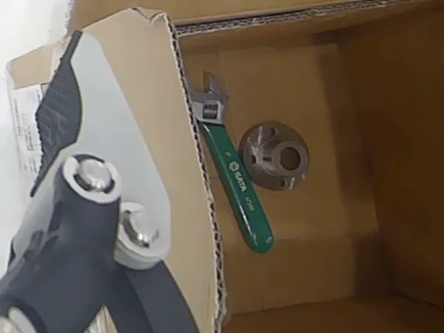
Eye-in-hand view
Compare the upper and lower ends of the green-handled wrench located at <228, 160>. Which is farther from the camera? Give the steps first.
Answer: Ends: upper <194, 76>; lower <262, 252>
Axis, lower to upper (right, down, forward): (-0.27, -0.94, -0.19)
Result: lower
